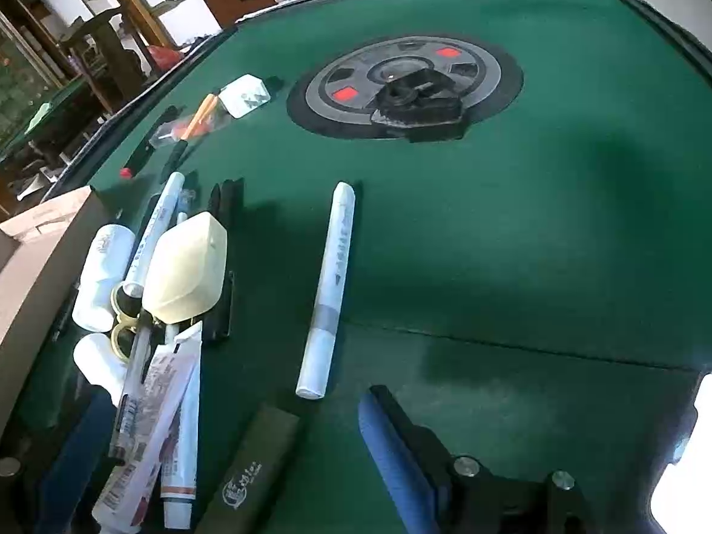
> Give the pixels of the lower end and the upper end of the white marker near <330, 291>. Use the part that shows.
<310, 399> and <345, 182>
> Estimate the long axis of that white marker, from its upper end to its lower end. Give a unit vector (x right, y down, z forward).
[-0.09, 0.80, -0.59]
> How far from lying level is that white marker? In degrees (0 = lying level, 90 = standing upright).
1 degree
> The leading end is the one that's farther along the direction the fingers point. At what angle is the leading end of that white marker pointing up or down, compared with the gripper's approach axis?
up by 45 degrees
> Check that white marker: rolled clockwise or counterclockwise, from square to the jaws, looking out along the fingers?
clockwise
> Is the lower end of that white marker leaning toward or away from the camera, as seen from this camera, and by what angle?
toward by 35 degrees
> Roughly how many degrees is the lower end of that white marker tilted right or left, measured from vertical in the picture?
left by 9 degrees
